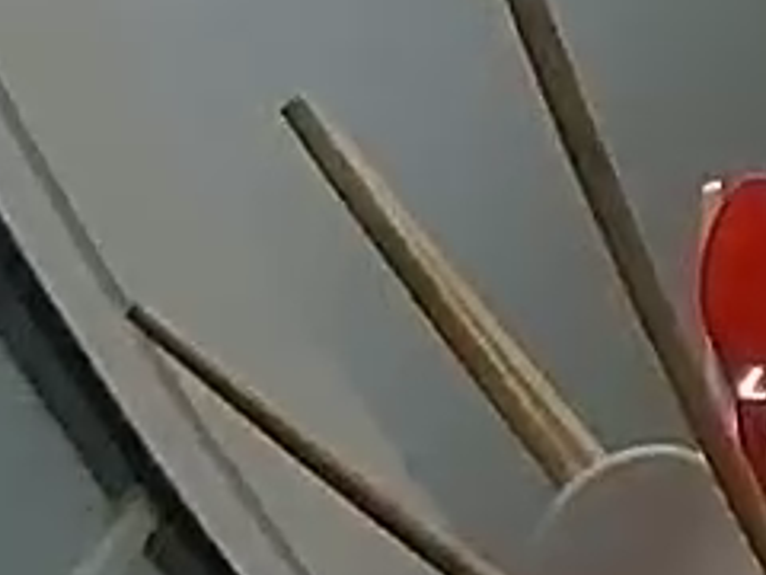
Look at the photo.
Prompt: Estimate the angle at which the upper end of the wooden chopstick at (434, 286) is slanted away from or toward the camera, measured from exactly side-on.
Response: Away by 4°

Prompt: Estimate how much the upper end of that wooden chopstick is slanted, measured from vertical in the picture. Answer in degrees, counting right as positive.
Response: -38

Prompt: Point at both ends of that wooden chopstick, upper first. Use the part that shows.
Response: (292, 97) and (585, 471)

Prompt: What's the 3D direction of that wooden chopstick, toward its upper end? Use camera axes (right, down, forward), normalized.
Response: x=-0.66, y=-0.75, z=0.08

